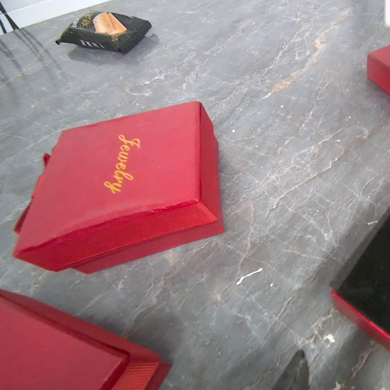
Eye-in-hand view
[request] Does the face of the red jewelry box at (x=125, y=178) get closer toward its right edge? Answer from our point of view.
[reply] yes
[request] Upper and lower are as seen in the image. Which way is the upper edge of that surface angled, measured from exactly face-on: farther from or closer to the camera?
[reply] farther
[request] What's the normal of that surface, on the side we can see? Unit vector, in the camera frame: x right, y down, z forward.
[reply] [-0.46, -0.59, -0.66]
